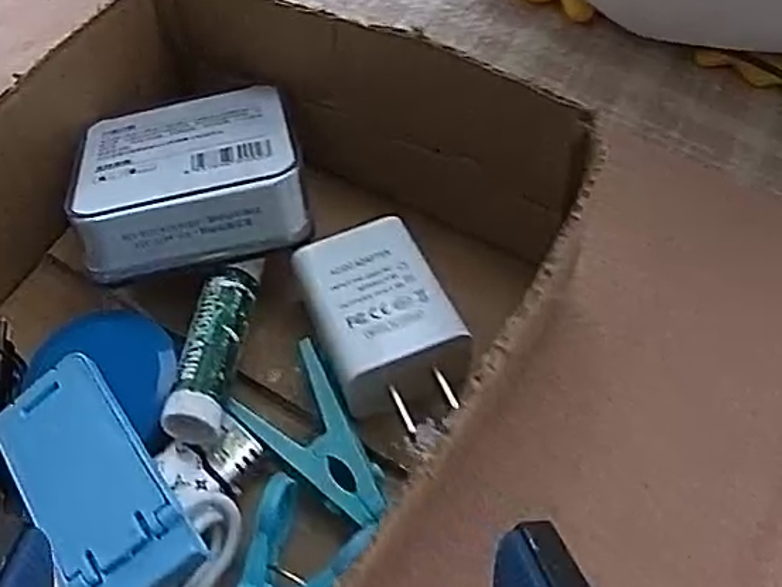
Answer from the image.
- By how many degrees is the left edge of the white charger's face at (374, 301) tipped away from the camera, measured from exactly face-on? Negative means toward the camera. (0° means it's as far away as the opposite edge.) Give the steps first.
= Normal (right, down, forward): [-0.06, -0.60, -0.80]
Result: 5
